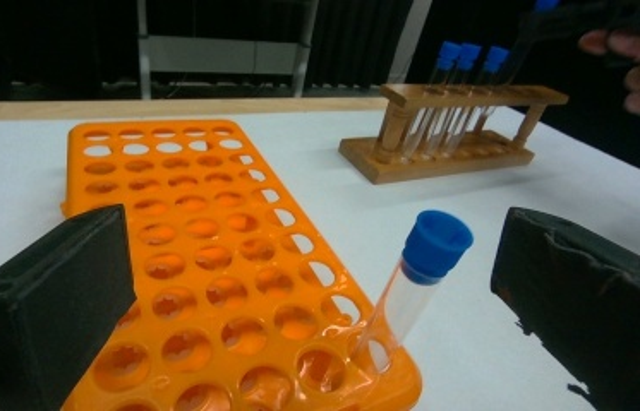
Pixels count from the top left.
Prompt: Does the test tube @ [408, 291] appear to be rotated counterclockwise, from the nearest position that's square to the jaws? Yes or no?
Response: No

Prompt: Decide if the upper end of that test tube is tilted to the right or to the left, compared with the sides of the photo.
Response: Right

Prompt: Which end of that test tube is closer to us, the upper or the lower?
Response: Upper

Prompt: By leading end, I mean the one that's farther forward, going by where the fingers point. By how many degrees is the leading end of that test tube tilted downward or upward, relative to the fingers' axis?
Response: Down by 68°

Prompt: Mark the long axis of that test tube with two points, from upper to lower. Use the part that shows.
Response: [453, 216] and [362, 367]

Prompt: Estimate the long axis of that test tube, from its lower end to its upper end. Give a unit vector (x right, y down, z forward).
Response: [0.22, -0.77, -0.60]

